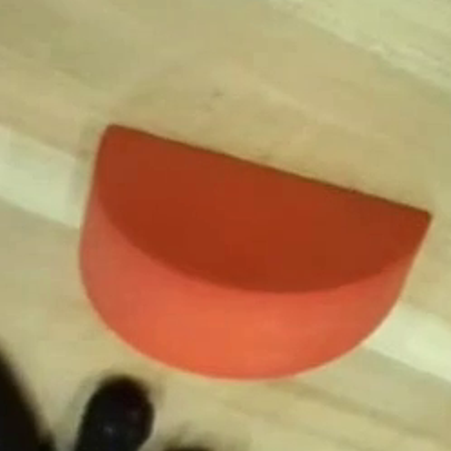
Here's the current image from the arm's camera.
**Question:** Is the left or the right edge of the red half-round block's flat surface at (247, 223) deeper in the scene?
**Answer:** Right

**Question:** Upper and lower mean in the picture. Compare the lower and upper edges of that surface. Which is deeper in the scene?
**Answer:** Upper

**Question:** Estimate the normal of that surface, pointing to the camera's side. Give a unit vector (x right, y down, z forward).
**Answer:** x=0.14, y=-0.59, z=-0.80

